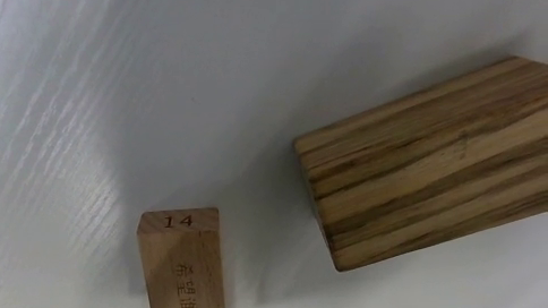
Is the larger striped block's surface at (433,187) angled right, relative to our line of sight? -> yes
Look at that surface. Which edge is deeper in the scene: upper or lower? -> lower
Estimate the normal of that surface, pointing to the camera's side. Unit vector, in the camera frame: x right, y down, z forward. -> [0.10, 0.32, -0.94]
